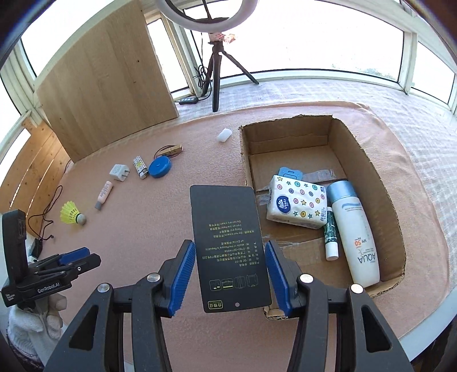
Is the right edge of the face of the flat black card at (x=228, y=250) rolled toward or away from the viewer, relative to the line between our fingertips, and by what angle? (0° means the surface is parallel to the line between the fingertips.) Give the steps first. Normal (right, down, forward): (-0.02, -0.42, -0.91)
Line between the fingertips: (1.00, 0.00, 0.00)
Result: 1 degree toward.
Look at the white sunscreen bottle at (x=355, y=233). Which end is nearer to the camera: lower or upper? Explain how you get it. Ends: upper (x=337, y=181); lower (x=366, y=287)
Axis, lower to upper (right, down, forward): (0.01, -0.79, 0.61)
Result: Lower.
